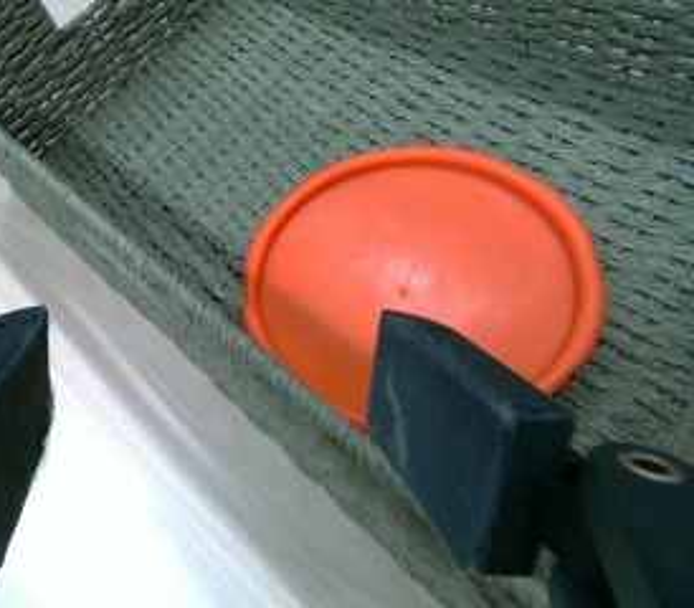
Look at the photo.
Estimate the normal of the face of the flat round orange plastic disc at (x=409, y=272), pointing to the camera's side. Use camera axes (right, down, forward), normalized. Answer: (-0.01, -0.38, -0.93)
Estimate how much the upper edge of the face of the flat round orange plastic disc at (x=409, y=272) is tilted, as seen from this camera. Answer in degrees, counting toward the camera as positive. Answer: -25
